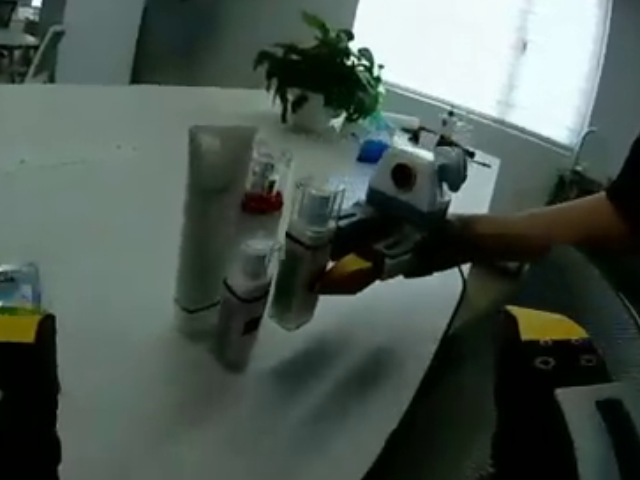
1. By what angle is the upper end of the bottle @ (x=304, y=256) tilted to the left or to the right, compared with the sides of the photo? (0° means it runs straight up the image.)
Right by 14 degrees.
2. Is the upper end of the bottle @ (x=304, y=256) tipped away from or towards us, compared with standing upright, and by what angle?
Away by 2 degrees.
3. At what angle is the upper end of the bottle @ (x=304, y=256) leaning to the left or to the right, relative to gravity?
Left by 3 degrees.
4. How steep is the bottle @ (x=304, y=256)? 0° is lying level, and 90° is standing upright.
87 degrees.
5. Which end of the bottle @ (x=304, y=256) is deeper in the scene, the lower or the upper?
Lower.
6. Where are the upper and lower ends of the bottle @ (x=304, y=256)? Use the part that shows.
(x=322, y=182) and (x=284, y=328)
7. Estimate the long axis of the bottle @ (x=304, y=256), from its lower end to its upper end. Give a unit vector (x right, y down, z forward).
(0.22, -0.87, -0.44)
